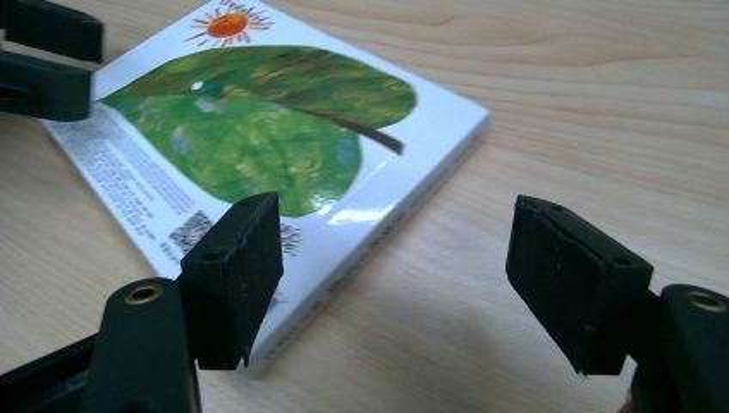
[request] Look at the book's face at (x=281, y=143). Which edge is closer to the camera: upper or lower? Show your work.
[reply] Normal (right, down, forward): [-0.12, -0.50, -0.86]
Result: The lower edge.
